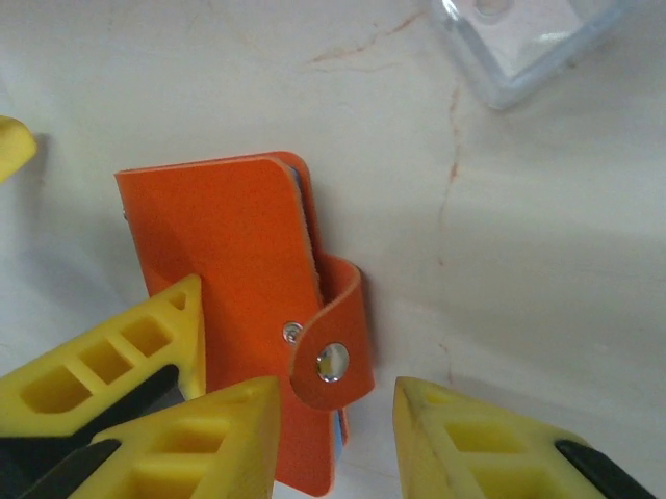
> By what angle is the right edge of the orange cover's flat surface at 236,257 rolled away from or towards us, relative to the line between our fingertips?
towards by 28 deg
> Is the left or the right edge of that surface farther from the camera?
left
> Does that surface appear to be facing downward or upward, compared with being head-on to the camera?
down
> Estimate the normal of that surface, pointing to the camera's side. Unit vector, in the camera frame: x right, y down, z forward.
[-0.48, 0.33, -0.82]
